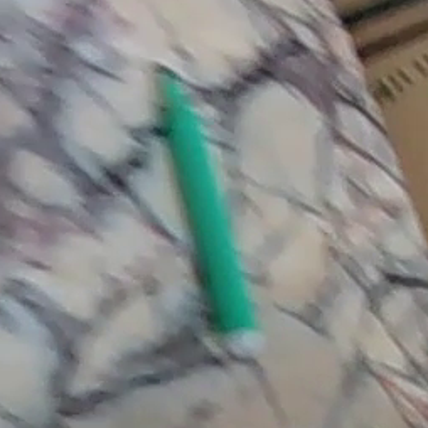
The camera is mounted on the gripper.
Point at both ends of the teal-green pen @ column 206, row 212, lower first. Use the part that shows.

column 243, row 357 and column 165, row 68

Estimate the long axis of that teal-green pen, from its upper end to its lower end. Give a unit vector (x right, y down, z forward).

[0.24, 0.93, -0.27]

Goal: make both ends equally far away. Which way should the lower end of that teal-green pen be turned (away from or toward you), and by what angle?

turn it 16° away from me

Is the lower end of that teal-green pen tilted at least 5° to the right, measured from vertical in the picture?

yes

